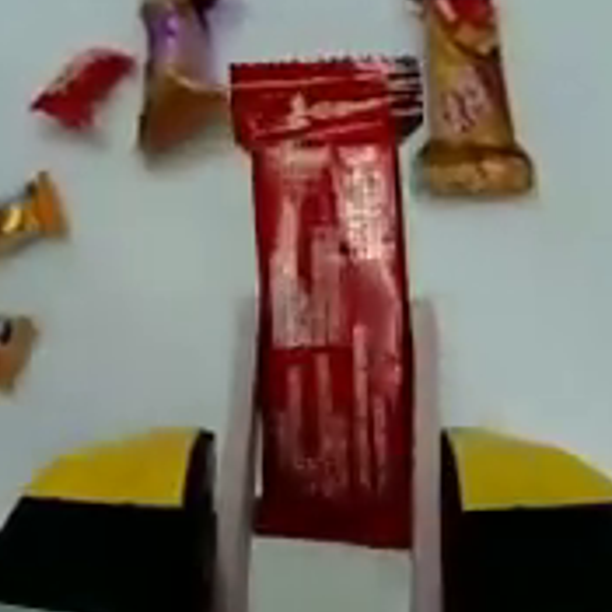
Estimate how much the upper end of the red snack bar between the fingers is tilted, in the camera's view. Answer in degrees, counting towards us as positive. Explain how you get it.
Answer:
Ends: upper (x=317, y=61); lower (x=348, y=552)
Axis, lower to upper (right, down, forward): (-0.05, -0.99, 0.16)
Result: -10
